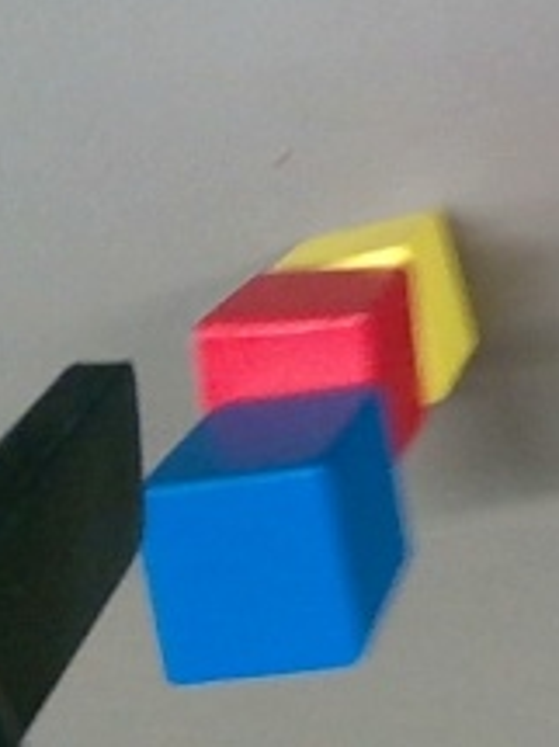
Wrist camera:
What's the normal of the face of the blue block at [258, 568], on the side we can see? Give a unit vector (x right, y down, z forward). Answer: (-0.31, 0.31, -0.90)
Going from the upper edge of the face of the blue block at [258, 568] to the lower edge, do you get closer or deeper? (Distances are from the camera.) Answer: Deeper
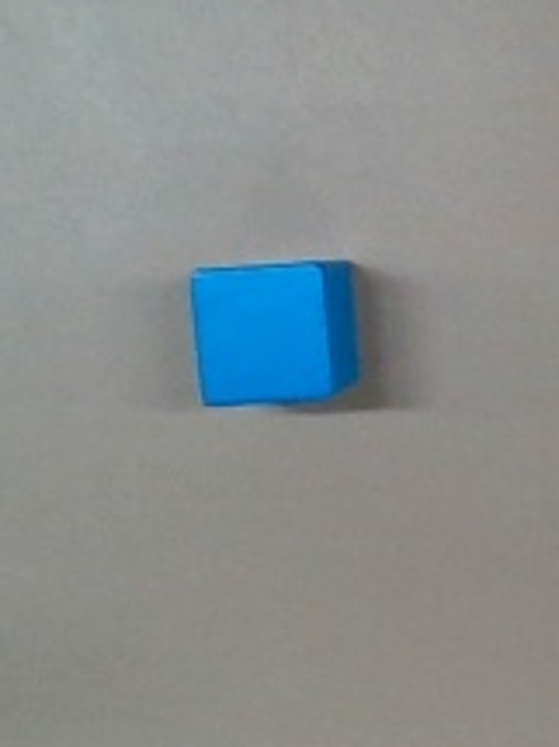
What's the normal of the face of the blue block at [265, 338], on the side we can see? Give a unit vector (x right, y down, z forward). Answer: (-0.24, 0.10, -0.97)
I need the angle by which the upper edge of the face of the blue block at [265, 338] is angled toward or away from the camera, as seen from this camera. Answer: Toward by 4°
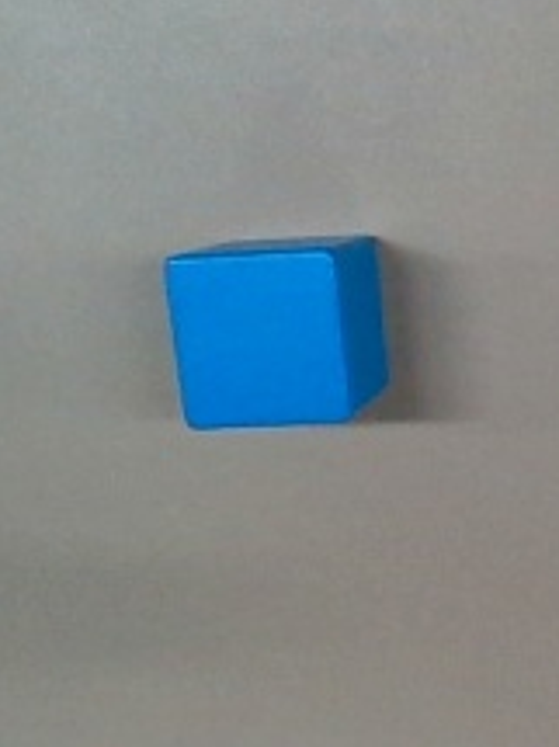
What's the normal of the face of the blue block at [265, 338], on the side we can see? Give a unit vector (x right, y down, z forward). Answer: (-0.26, 0.17, -0.95)
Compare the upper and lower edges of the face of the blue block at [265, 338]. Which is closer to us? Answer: Upper
